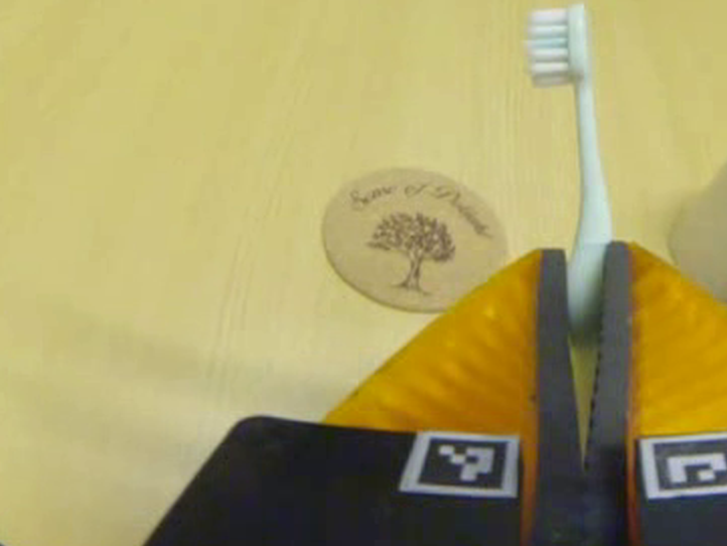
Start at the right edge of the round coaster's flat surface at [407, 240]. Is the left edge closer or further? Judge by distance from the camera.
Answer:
Closer
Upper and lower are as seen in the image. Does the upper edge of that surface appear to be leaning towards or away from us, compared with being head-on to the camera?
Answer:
Away
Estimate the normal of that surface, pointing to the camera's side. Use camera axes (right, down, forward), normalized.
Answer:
x=0.09, y=-0.40, z=-0.91
